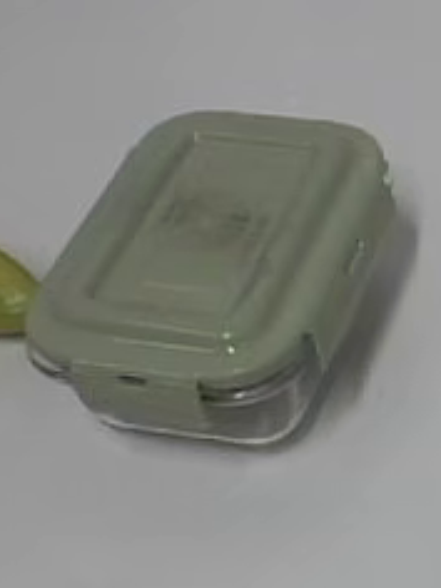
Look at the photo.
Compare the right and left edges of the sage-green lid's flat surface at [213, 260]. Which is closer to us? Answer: The right edge.
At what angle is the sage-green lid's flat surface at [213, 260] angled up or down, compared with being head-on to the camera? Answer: Up by 51°.
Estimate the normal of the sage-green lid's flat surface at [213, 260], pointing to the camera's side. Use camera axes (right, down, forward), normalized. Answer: x=-0.23, y=-0.74, z=-0.64
